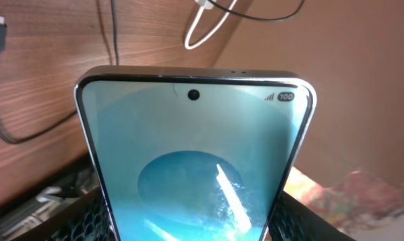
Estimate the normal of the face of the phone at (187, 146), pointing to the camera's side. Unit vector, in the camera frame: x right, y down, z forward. (0.02, 0.49, -0.87)
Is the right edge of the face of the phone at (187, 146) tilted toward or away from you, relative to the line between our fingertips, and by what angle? Toward me by 1°
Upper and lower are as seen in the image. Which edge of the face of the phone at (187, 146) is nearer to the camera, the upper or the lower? The upper edge
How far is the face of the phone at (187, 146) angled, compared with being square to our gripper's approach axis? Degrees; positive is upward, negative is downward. -4
